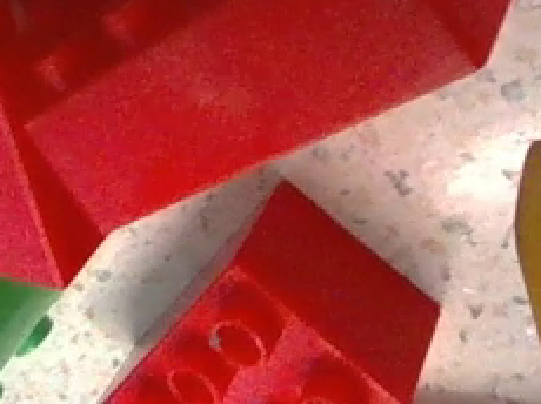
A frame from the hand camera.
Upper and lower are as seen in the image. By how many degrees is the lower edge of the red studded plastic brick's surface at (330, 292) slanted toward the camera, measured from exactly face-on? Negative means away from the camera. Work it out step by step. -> Normal (right, down, forward): (0.42, -0.44, -0.79)
Result: 25
